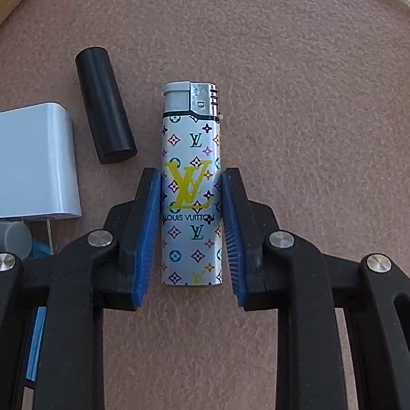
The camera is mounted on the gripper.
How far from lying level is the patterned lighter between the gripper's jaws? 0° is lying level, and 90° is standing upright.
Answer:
7 degrees
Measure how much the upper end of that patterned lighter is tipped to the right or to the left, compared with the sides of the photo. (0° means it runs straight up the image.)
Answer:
left by 1 degree
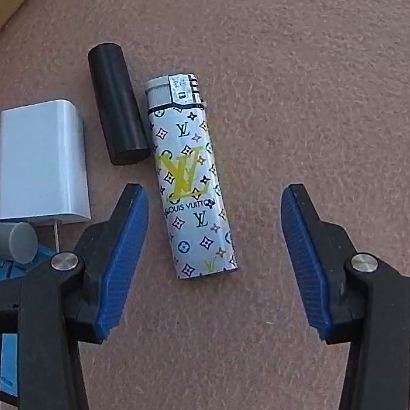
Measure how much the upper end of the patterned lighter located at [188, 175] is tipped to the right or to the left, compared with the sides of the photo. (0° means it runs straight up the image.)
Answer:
left by 11 degrees
